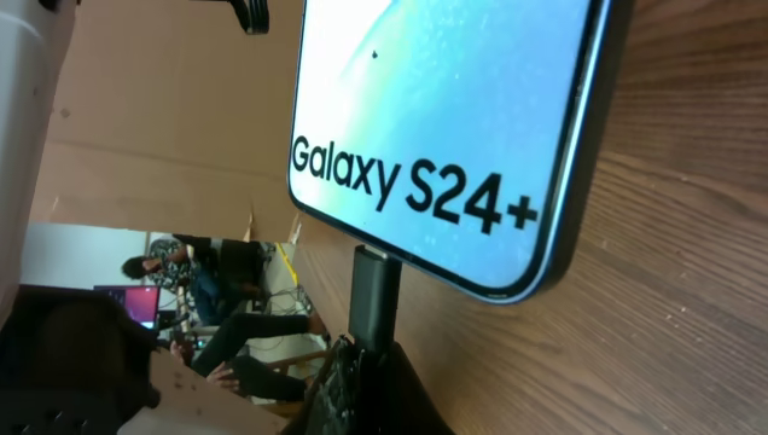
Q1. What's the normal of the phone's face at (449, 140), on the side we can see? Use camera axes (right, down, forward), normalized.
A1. x=-0.74, y=0.00, z=-0.67

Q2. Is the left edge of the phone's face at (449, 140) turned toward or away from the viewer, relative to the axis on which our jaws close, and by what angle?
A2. 49 degrees away from the viewer

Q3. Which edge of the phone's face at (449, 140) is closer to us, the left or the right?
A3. The right edge

